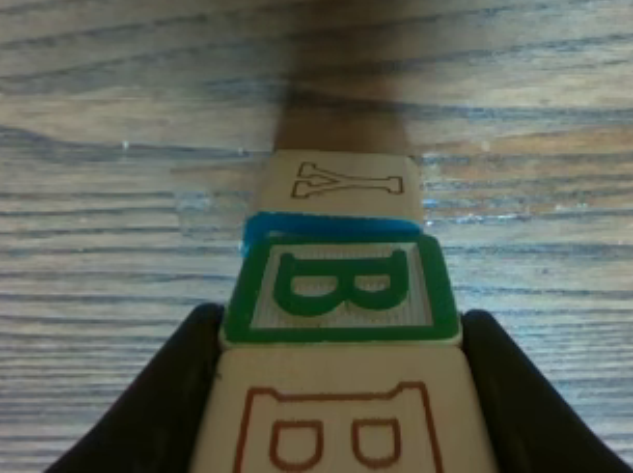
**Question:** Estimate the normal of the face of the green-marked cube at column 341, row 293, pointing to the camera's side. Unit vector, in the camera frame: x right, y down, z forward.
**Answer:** [0.00, -0.84, -0.54]

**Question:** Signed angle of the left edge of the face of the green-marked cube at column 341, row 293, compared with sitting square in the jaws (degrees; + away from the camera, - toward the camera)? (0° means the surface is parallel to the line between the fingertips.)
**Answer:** -1

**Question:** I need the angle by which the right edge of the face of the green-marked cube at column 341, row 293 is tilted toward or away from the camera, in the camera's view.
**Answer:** 1° away from the camera

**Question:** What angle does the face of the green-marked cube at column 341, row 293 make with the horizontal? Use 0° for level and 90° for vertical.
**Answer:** 84°

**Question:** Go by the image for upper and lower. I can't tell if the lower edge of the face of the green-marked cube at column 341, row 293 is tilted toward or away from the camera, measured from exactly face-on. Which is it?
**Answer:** toward the camera

